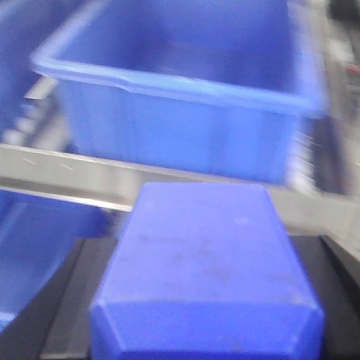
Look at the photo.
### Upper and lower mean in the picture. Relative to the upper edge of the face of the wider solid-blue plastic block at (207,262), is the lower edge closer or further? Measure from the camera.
closer

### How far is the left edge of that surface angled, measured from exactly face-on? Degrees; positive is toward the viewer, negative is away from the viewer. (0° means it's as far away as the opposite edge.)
2

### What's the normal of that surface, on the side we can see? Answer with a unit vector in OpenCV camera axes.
(-0.01, -0.90, -0.43)

